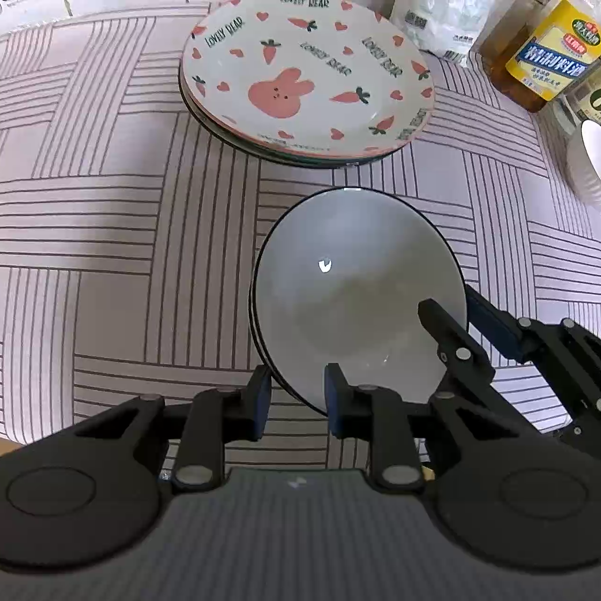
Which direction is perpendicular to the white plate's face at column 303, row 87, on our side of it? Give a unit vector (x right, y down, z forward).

(0.17, -0.15, -0.97)

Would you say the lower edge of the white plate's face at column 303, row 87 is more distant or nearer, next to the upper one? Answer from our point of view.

Nearer

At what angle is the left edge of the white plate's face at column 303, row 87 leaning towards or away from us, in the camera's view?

Towards us by 14°

